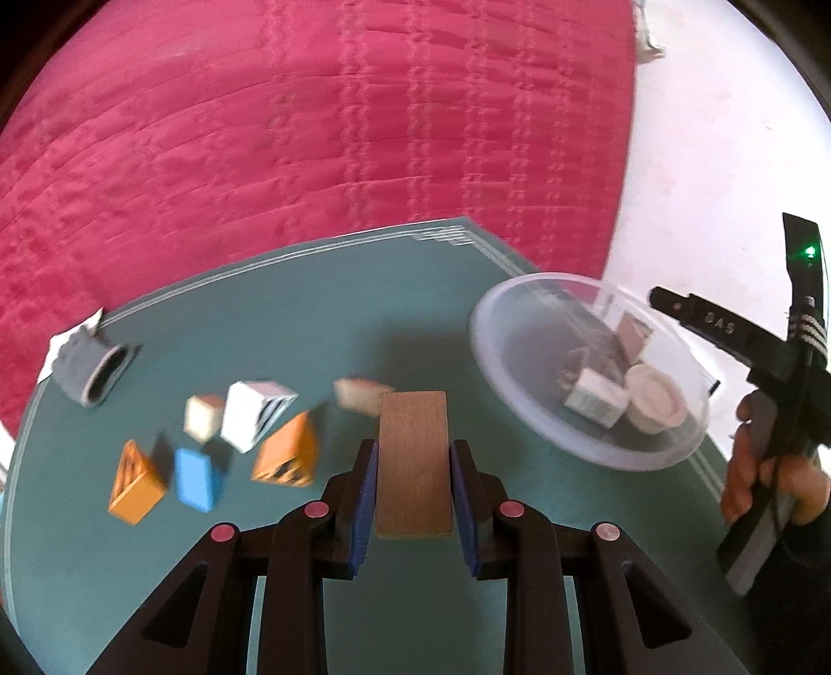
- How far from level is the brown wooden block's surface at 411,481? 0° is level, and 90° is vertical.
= 11°.
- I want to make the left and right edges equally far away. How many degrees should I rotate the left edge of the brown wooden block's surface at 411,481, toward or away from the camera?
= Turn it 3° toward the camera.
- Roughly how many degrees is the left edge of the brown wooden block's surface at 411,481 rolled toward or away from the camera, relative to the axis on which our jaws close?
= 2° away from the camera.
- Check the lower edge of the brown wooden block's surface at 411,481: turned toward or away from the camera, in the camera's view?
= Toward the camera.
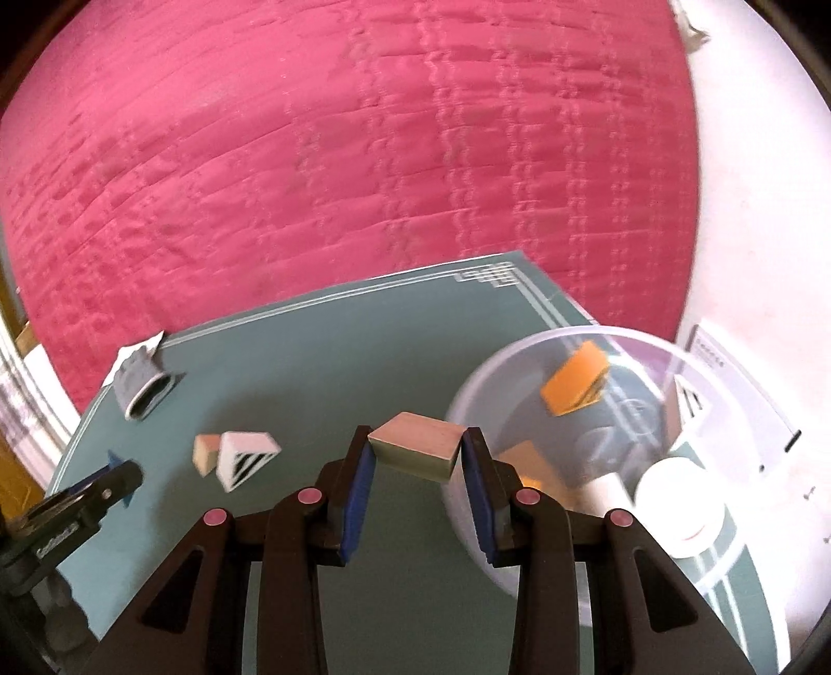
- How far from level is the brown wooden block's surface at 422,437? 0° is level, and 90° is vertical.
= 19°.
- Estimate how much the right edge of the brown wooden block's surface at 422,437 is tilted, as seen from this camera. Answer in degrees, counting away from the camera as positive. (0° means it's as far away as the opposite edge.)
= 8
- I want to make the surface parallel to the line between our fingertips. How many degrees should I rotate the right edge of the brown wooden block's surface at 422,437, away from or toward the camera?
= Turn it 4° toward the camera.
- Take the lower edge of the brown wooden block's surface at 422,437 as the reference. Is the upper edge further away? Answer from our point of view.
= Yes.
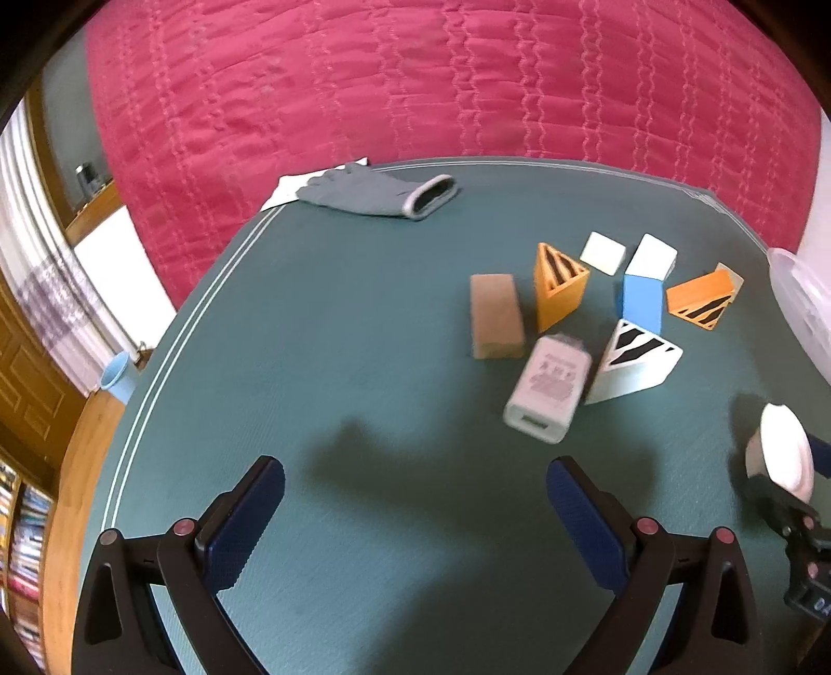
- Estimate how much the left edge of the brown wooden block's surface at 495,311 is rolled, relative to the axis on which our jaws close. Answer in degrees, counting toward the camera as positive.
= -9
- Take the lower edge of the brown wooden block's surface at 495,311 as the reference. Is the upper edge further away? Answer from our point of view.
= Yes.
